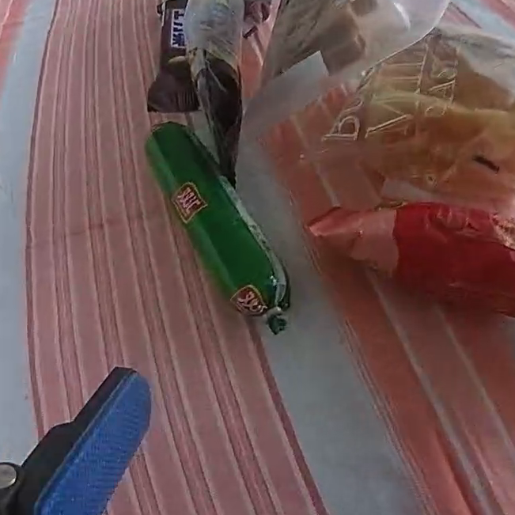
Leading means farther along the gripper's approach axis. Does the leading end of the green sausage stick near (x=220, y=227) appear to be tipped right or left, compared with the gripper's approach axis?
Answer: Left
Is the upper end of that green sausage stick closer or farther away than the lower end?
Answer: Farther away
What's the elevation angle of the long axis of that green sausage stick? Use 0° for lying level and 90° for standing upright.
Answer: 3°
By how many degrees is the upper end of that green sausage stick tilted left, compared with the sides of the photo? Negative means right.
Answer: 31
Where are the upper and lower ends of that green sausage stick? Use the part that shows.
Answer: (x=160, y=123) and (x=284, y=329)
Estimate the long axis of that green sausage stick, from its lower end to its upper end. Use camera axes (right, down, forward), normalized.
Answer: x=-0.48, y=-0.74, z=0.47
